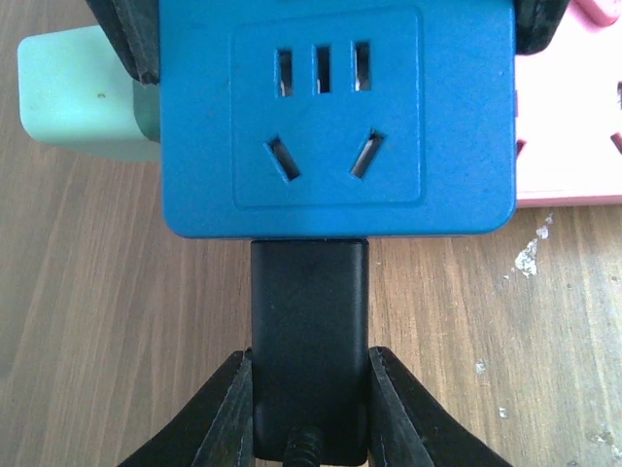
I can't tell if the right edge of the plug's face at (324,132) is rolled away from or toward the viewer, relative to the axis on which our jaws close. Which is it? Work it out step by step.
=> Normal (right, down, forward): (-0.16, 0.03, -0.99)
Line between the fingertips: (1.00, -0.01, 0.00)
Result: toward the viewer
